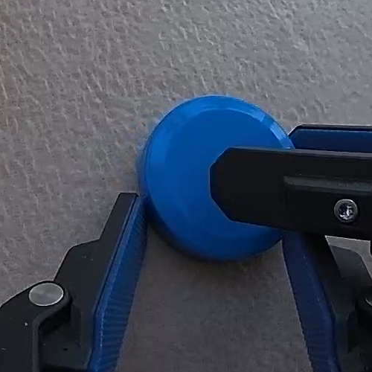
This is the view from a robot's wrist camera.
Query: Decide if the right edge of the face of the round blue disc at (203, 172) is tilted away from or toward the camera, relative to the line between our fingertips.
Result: Away
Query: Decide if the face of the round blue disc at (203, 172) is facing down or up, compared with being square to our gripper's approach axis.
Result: Up
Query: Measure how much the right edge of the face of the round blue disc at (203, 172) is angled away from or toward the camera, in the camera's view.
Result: Away by 12 deg
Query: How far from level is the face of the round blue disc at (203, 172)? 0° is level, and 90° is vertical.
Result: 10 deg
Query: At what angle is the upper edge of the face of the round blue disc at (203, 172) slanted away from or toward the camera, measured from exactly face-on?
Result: Away by 10 deg
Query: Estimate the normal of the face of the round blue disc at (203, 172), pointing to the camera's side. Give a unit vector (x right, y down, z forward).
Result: x=0.17, y=-0.14, z=-0.97
